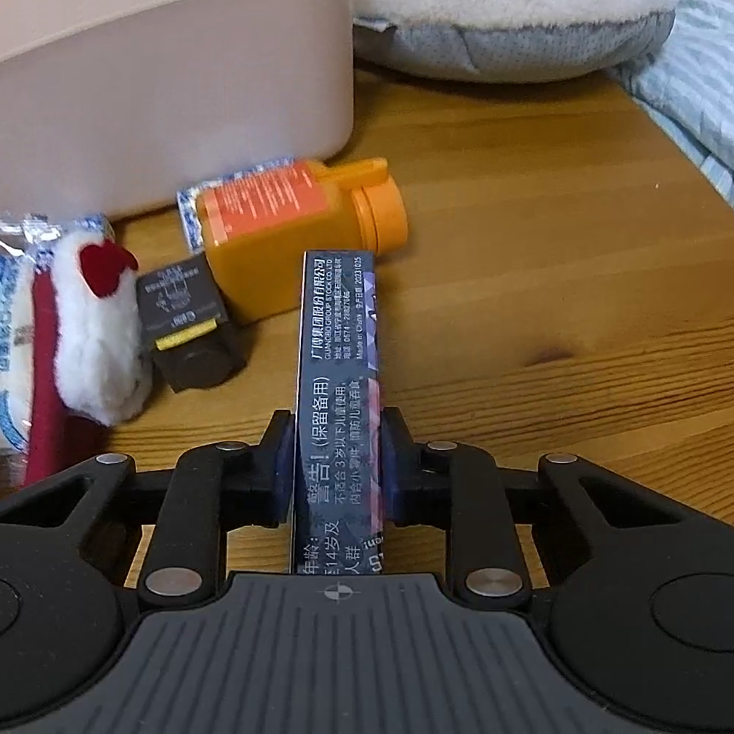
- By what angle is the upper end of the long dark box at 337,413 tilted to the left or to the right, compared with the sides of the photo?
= 1 deg right.
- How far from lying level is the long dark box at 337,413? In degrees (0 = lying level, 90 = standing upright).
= 2 deg.
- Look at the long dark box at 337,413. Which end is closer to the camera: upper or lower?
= Lower.
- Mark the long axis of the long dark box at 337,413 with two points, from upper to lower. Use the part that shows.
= 338,250 and 336,574
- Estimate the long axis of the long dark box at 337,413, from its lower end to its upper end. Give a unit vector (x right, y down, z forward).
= [-0.02, -0.85, 0.52]
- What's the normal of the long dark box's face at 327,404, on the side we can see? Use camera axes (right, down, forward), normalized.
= [0.01, -0.52, -0.85]
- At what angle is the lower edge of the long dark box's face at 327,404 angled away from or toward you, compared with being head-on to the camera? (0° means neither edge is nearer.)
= 28 deg toward.
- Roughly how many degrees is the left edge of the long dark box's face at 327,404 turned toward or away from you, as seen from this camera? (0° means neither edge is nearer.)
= 3 deg away.
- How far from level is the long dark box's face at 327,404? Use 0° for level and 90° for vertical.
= 3 deg.
